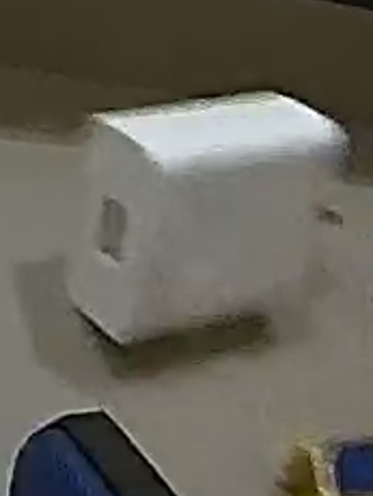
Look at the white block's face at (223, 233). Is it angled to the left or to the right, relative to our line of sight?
right

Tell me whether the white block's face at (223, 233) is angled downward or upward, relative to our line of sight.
down

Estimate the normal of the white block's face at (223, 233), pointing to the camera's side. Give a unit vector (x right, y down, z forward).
(0.62, 0.43, -0.66)

